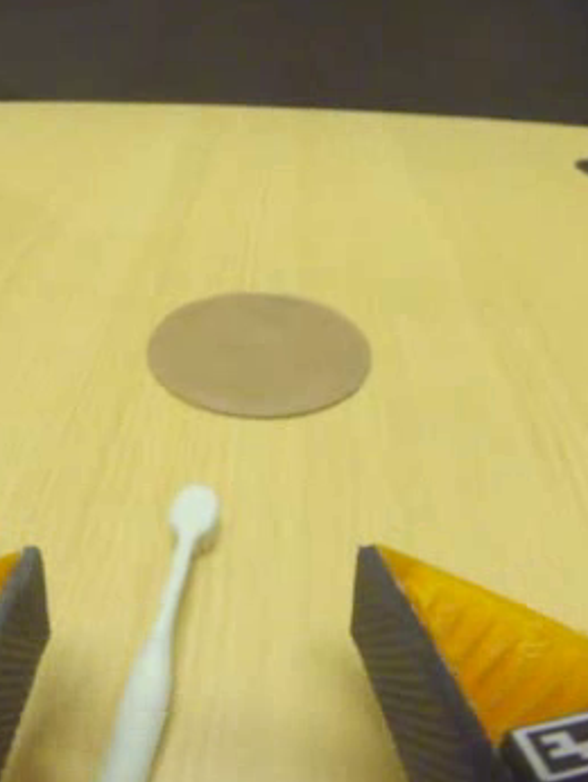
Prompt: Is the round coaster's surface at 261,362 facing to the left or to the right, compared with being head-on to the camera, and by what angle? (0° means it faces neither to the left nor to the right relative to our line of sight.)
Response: 5 degrees to the right

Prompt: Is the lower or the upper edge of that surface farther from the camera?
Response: The upper edge

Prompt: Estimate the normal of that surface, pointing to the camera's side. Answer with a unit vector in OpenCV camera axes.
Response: [0.08, -0.75, -0.65]

